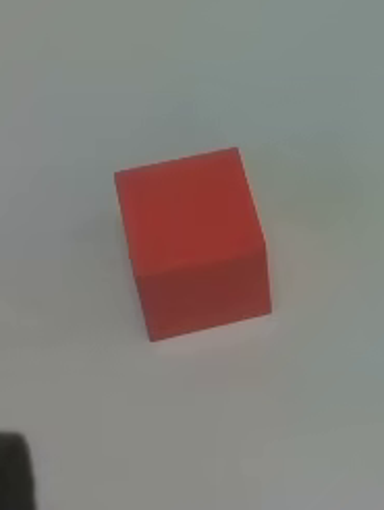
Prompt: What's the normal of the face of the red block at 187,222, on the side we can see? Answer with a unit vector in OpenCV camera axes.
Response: x=-0.10, y=-0.53, z=-0.84

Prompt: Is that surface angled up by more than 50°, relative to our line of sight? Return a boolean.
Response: False

